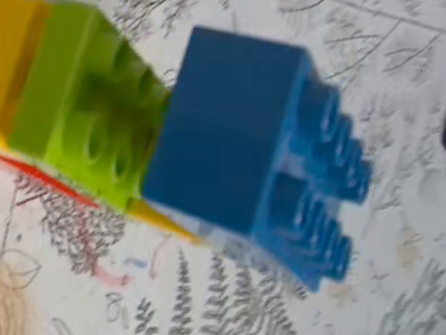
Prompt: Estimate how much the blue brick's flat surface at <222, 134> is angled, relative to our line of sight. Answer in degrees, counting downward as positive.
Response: -17

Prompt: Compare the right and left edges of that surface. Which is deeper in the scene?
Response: the left edge

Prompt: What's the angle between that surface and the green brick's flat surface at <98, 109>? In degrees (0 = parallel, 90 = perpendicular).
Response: 70°

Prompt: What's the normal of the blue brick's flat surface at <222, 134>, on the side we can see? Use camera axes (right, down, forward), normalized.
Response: (-0.18, -0.26, -0.95)

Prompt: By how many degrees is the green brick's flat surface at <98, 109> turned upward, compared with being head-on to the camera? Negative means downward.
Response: -11

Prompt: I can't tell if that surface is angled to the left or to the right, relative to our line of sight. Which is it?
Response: to the right

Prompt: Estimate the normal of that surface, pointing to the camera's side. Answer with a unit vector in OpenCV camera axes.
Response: (0.80, 0.17, -0.57)

